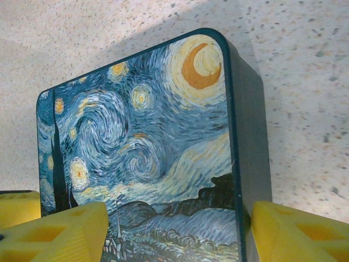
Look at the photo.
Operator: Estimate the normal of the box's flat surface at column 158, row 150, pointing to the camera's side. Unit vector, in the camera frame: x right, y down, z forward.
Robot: (-0.56, 0.01, -0.83)
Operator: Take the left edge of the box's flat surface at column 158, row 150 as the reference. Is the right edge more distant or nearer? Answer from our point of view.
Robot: Nearer.
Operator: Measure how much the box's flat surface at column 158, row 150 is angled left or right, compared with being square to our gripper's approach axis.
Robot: 36 degrees left.
